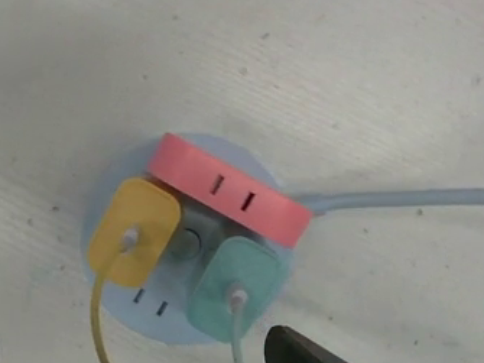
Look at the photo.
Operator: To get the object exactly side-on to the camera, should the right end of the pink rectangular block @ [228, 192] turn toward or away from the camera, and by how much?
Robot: Turn it toward the camera by 5 degrees
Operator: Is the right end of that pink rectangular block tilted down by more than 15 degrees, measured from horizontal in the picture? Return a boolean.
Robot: True
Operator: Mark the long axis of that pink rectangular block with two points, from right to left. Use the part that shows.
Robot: [302, 232] and [155, 152]
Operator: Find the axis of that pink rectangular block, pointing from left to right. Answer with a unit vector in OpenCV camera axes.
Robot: [0.87, 0.48, 0.10]
